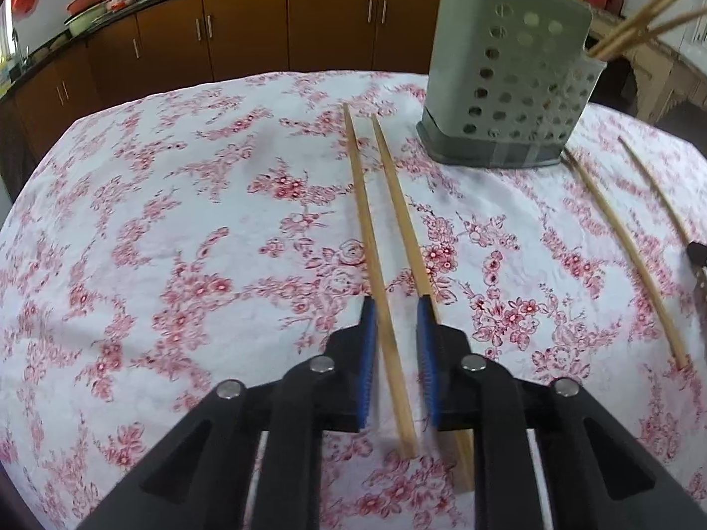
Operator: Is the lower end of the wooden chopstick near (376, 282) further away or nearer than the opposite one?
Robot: Nearer
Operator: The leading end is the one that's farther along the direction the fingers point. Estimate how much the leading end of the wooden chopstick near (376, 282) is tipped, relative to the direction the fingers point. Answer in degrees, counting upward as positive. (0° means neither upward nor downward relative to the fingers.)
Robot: 36
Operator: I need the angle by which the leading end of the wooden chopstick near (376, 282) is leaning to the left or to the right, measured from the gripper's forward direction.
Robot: Left by 14°
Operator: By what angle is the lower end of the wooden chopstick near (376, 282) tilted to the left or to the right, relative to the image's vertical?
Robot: Right by 11°
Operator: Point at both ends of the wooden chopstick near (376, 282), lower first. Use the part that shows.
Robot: (413, 457) and (346, 103)
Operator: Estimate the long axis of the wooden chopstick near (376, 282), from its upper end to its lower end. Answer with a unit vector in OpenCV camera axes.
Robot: x=0.11, y=0.83, z=-0.54
